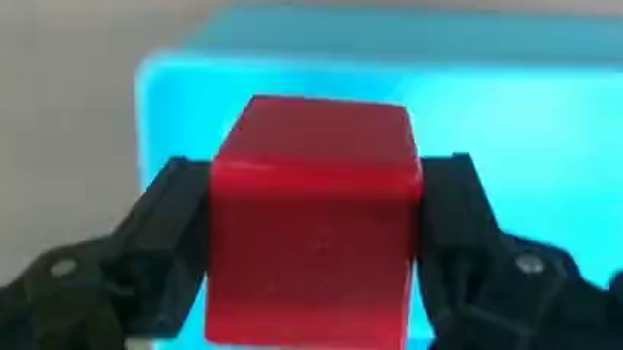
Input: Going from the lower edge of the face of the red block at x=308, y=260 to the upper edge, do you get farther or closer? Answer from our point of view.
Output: closer
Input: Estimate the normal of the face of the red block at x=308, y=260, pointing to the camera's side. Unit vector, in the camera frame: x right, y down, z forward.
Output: [-0.11, 0.44, -0.89]
